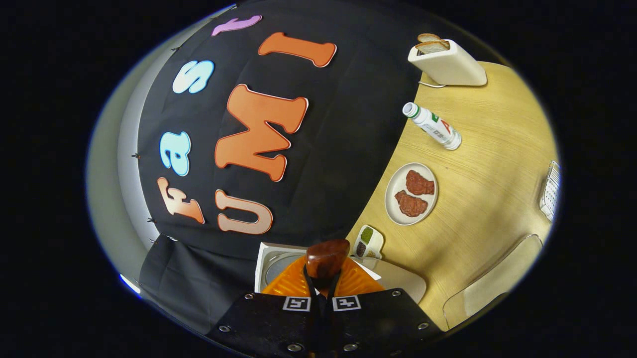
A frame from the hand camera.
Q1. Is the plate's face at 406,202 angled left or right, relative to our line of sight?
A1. left

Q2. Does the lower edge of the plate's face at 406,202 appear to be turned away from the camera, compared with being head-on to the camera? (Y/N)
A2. N

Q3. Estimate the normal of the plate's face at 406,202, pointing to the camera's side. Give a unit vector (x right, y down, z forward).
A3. [-0.94, -0.23, -0.26]

